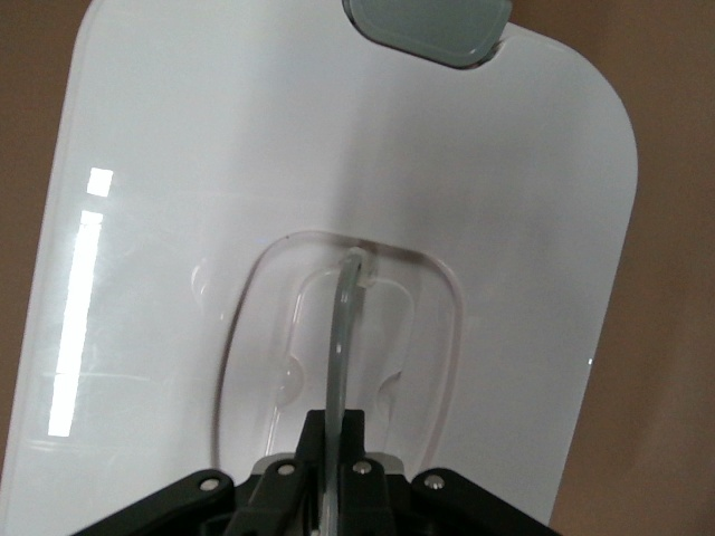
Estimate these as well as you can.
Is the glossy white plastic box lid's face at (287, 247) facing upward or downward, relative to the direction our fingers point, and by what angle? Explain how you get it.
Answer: Normal (right, down, forward): [0.17, 0.11, -0.98]
Fingers: [0.01, -0.08, 1.00]
Result: down by 2 degrees
